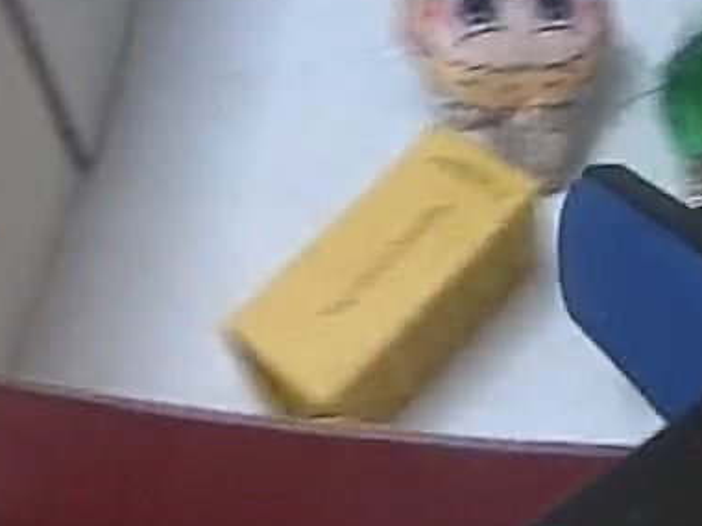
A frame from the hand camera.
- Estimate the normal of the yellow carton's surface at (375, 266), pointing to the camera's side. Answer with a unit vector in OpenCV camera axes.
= x=-0.09, y=-0.51, z=-0.86
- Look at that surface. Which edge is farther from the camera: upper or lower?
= The upper edge
